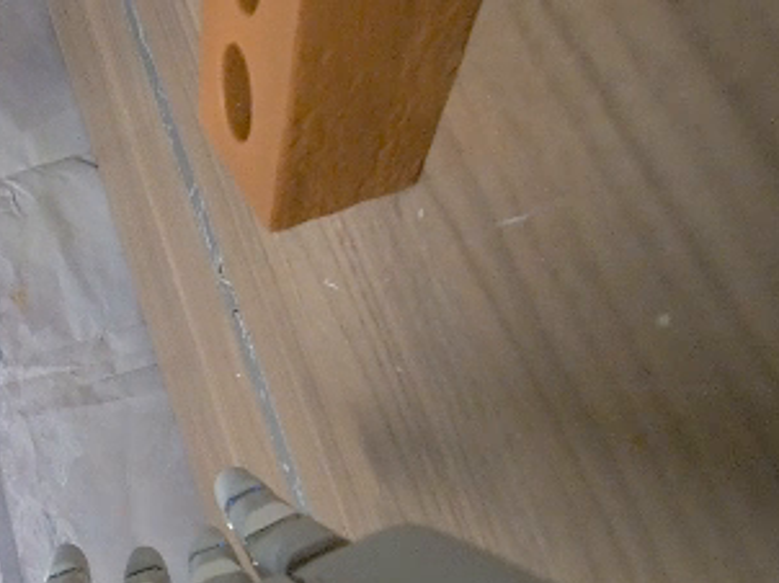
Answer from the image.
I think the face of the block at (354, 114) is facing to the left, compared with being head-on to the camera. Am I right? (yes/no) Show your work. Normal (right, down, forward): (0.47, 0.69, -0.55)
Result: No.
